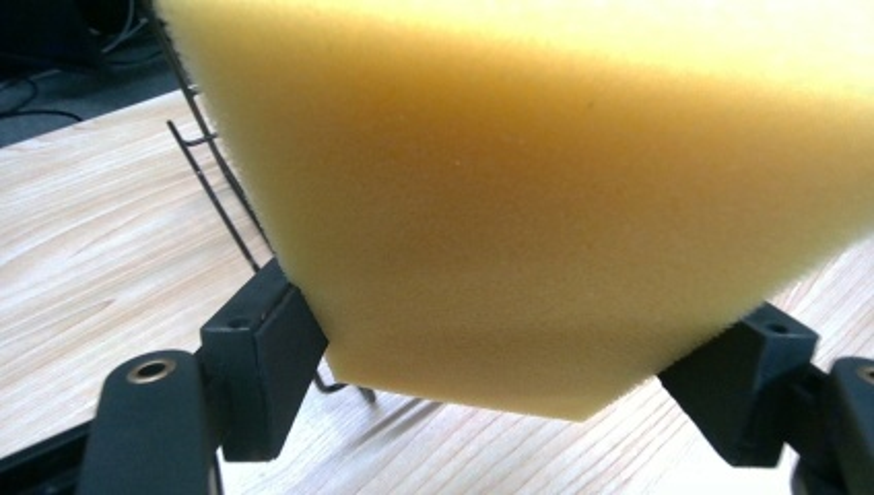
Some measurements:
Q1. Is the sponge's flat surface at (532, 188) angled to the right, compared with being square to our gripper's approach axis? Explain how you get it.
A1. Normal (right, down, forward): (-0.16, 0.81, -0.56)
Fingers: (0.00, -0.30, 0.95)
Result: No

